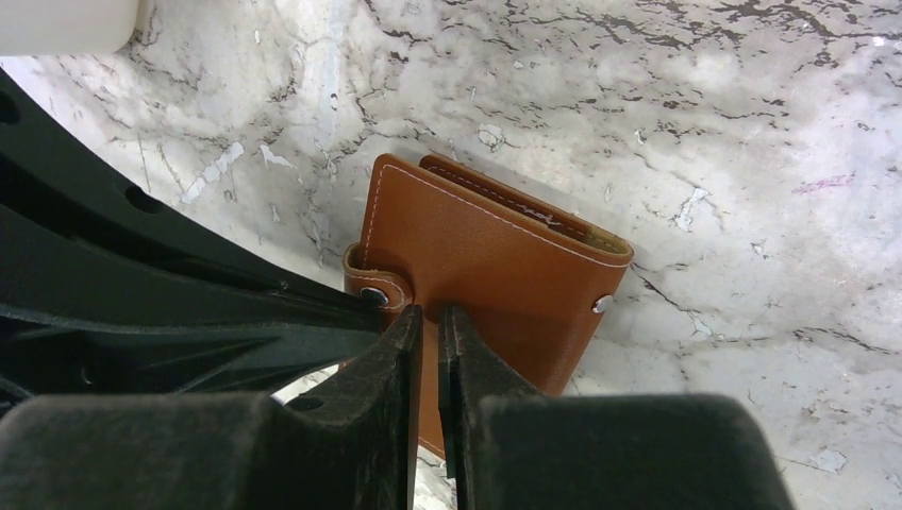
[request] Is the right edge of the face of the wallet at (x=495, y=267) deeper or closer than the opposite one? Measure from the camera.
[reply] closer
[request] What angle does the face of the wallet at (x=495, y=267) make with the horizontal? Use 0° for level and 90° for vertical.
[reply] 7°
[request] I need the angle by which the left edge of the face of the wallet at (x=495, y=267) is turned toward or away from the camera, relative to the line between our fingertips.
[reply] 23° away
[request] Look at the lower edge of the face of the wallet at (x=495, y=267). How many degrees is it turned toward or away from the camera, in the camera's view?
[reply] 26° away
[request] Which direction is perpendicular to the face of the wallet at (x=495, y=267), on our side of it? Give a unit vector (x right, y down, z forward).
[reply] (-0.39, 0.39, -0.84)
